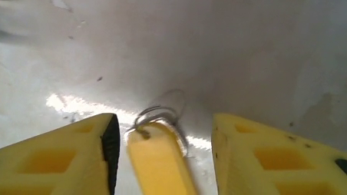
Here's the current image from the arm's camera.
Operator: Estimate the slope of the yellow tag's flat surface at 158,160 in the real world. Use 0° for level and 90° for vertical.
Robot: 1°
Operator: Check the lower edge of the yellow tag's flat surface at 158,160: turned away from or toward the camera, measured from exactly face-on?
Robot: Away
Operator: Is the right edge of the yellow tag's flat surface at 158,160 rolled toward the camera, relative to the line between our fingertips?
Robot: Yes
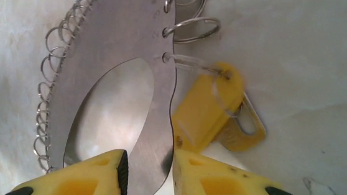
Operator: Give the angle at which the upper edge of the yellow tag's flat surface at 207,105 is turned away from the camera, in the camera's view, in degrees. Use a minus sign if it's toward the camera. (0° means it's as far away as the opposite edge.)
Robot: -9
